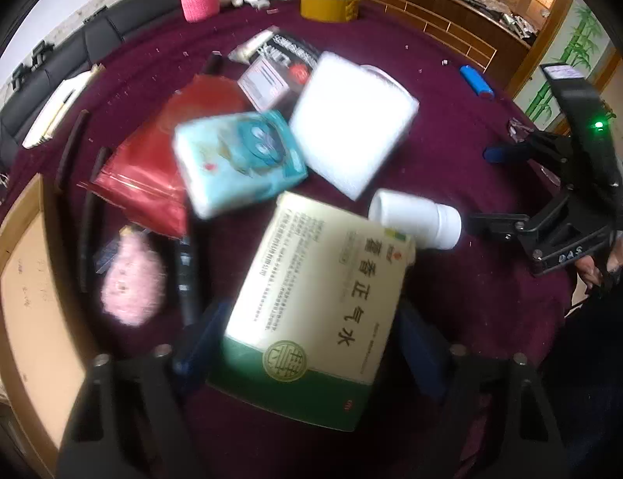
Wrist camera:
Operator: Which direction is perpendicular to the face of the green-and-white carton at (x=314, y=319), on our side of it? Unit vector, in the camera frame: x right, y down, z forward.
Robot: [0.10, -0.40, -0.91]
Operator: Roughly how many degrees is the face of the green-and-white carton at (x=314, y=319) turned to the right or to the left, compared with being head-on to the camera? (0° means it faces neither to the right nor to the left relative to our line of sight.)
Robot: 6° right
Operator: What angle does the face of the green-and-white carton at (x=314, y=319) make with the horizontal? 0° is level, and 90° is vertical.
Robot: 5°
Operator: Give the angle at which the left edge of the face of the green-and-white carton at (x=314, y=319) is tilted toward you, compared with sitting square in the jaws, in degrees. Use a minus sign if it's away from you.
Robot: 5
